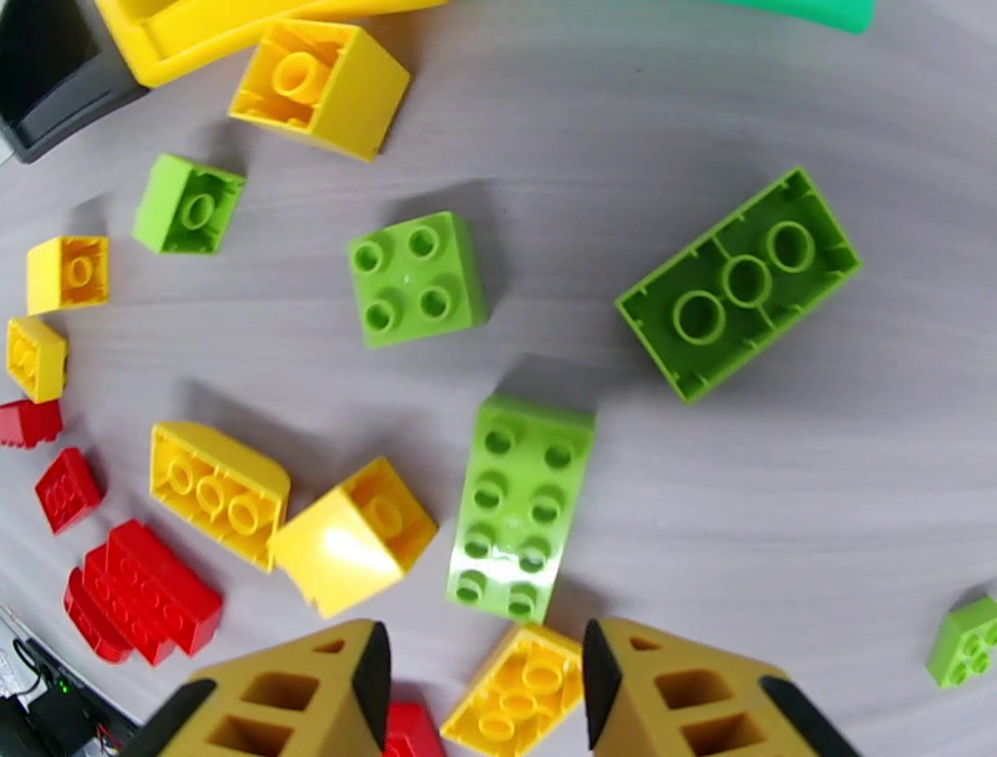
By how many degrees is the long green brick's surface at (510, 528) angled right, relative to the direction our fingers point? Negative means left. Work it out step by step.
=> Normal (right, down, forward): [-0.18, 0.13, -0.98]
Fingers: [0.00, -0.45, 0.89]
Result: -11
